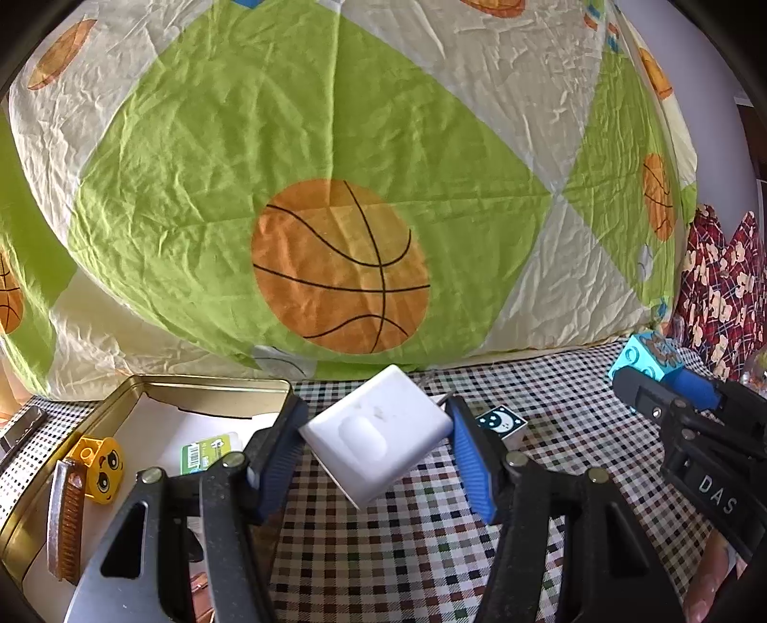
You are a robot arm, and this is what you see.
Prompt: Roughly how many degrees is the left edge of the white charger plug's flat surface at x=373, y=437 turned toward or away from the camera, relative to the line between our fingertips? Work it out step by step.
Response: Normal (right, down, forward): x=0.04, y=-0.66, z=-0.75
Line between the fingertips: x=1.00, y=0.01, z=0.04
Result: 0°.

